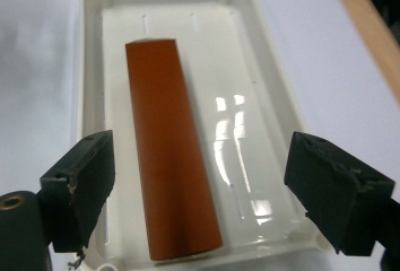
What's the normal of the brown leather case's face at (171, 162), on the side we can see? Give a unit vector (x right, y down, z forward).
(0.12, -0.41, -0.90)
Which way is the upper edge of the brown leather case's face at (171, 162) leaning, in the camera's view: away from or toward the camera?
away
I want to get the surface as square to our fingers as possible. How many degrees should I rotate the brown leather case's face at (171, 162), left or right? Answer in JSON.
{"turn": "left", "degrees": 2}
